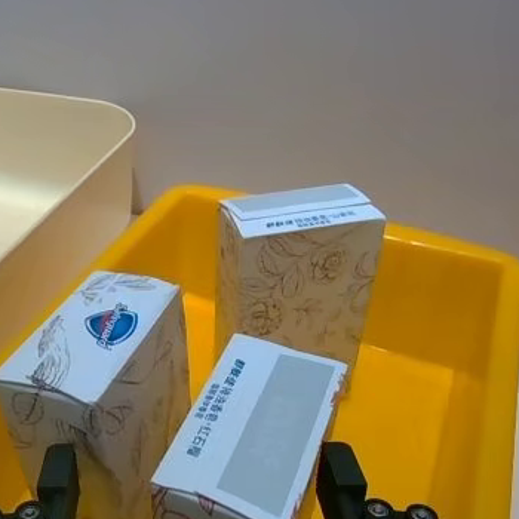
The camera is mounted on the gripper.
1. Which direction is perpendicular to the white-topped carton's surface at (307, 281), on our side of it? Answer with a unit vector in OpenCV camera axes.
[0.35, 0.49, -0.80]
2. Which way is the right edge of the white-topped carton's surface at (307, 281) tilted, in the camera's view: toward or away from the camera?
away
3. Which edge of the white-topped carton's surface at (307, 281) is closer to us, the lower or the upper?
upper
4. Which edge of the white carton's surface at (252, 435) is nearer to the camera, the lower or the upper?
lower
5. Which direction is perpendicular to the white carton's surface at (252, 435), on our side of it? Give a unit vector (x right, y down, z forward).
[0.05, -0.84, -0.54]
